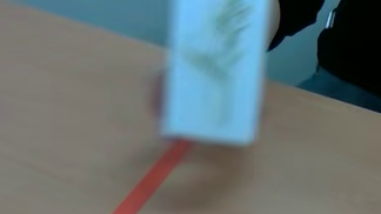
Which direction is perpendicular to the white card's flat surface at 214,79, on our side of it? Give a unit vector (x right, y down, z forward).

(0.03, -0.01, -1.00)

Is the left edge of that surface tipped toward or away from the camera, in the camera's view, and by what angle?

4° toward the camera.

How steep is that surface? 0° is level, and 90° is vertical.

57°.

